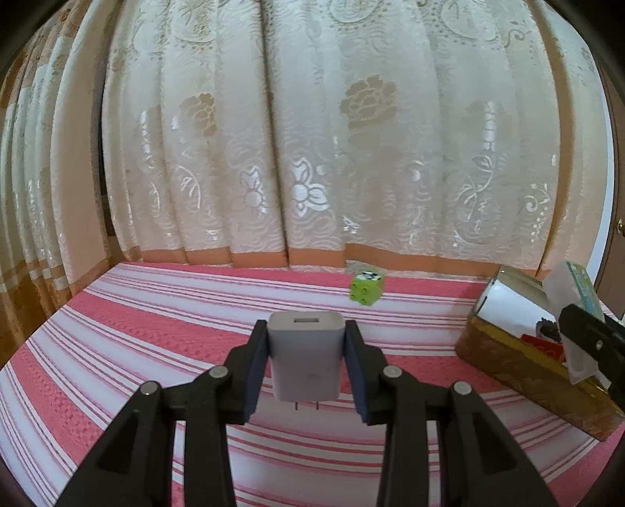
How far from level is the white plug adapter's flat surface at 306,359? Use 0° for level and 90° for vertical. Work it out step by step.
Normal (right, down, forward): x=0.00, y=0.17, z=-0.99
Up: x=0.01, y=-0.92, z=-0.39
Result: 76°.
